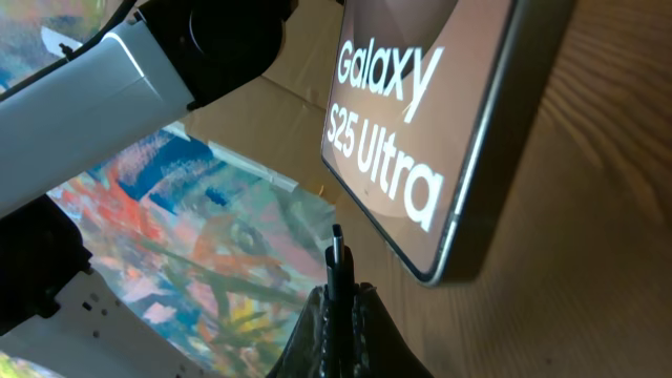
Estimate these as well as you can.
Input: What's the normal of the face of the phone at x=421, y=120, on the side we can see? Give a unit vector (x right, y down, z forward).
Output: x=-0.95, y=-0.07, z=-0.31
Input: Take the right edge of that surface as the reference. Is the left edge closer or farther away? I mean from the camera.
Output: farther away
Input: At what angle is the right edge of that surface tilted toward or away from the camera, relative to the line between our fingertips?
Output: toward the camera by 72 deg
